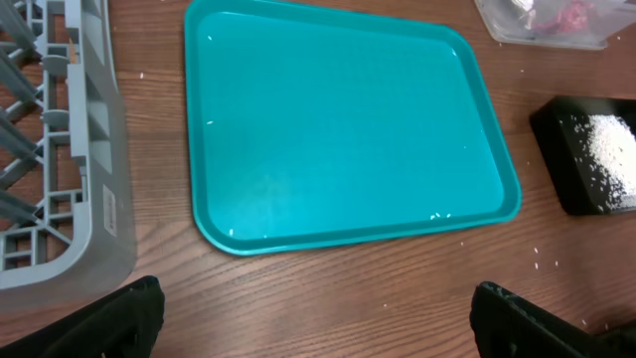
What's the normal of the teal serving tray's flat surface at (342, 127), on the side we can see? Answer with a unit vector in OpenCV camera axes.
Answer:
(0.32, -0.32, -0.89)
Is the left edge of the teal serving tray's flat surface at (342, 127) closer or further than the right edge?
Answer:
closer
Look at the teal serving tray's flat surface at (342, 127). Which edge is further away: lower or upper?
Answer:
upper
